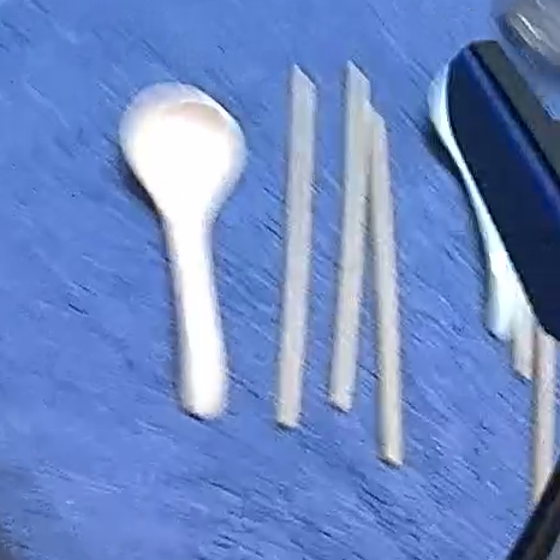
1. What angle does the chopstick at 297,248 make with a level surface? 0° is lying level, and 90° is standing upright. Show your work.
Ends: upper 303,66; lower 286,427
Axis, lower to upper (right, down, forward): [0.04, -0.90, 0.42]
Up: [0.28, -0.38, -0.88]
Result: 1°
